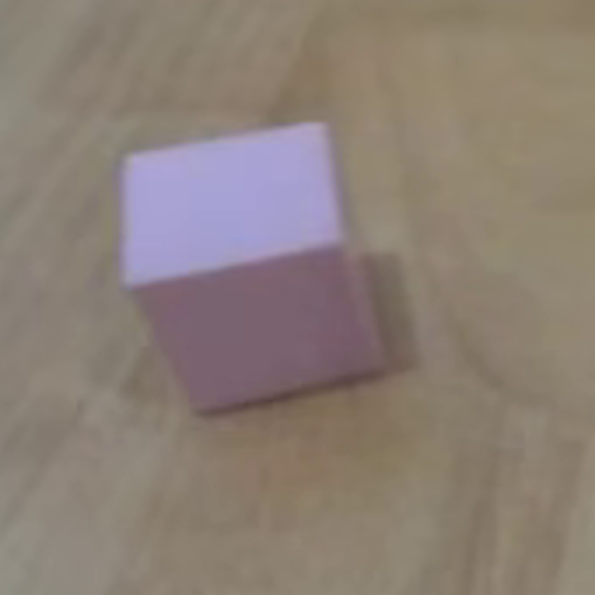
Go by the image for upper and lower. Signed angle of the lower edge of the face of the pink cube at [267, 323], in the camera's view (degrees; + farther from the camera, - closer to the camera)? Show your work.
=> Normal (right, down, forward): (0.10, 0.68, -0.73)
Result: 44
